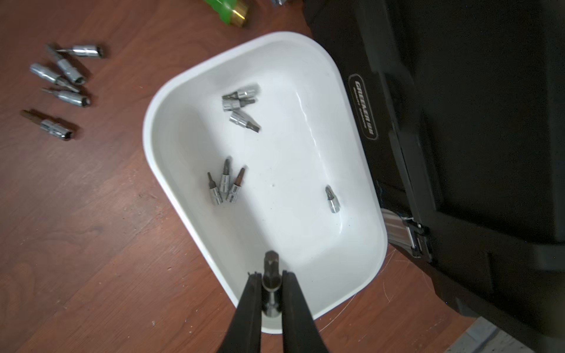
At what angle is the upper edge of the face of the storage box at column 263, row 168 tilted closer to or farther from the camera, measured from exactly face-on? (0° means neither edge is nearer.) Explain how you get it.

Normal (right, down, forward): (0.25, 0.24, -0.94)
Result: 12° closer to the camera

